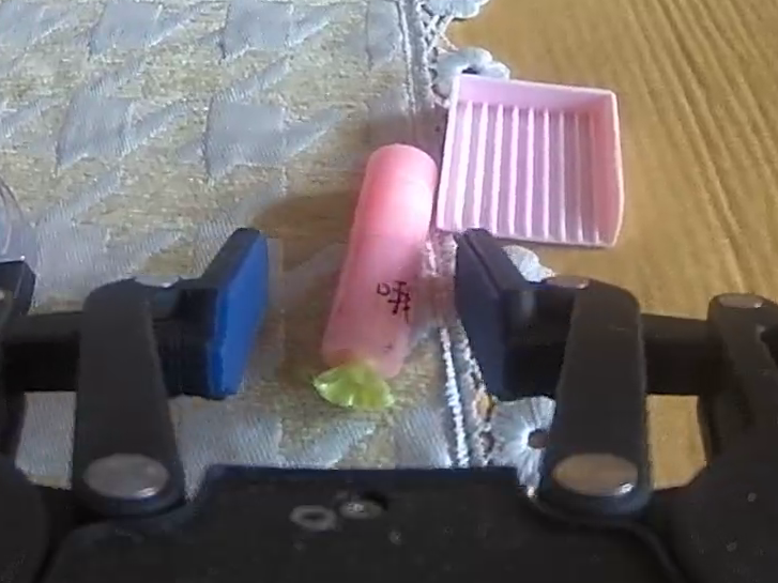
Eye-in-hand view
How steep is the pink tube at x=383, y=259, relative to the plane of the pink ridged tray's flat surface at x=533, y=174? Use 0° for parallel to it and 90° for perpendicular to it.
1°
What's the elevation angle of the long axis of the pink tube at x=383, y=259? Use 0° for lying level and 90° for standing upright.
2°
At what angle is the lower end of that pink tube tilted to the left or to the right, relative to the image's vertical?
to the left by 14°
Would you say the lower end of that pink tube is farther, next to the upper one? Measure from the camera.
no
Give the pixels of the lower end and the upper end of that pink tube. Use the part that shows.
x=355, y=371 and x=411, y=146
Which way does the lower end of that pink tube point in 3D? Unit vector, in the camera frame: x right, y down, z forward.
[-0.20, 0.86, -0.47]
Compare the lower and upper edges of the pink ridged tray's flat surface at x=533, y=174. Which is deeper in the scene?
the upper edge
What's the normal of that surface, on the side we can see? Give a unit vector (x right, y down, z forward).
[0.00, -0.47, -0.89]
